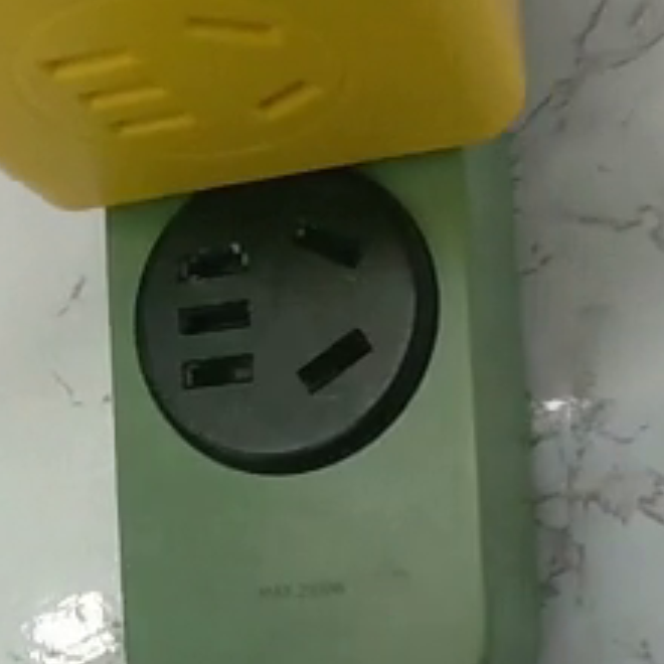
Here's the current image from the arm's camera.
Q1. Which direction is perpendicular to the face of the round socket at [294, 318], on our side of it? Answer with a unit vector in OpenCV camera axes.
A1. x=-0.30, y=-0.28, z=-0.91

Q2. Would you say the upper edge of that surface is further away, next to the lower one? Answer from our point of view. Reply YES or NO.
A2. YES

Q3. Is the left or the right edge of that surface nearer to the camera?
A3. right

